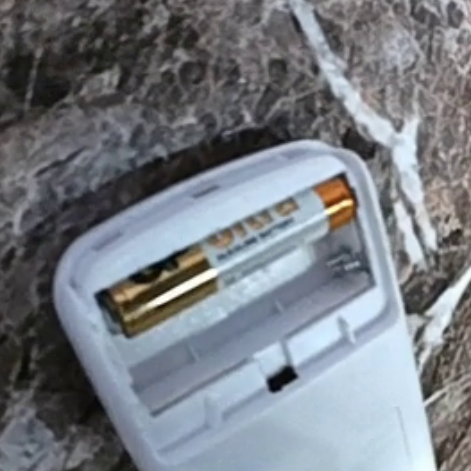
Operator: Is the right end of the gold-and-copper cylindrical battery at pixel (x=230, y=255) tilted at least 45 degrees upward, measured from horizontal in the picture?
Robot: no
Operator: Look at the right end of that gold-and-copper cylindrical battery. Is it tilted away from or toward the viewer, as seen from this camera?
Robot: away
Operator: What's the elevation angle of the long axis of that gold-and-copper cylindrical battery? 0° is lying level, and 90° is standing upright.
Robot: 1 degree
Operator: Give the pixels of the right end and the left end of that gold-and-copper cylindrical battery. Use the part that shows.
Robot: (x=352, y=191) and (x=108, y=320)
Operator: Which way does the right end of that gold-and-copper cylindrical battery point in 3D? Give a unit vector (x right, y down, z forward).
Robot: x=0.82, y=-0.42, z=0.37
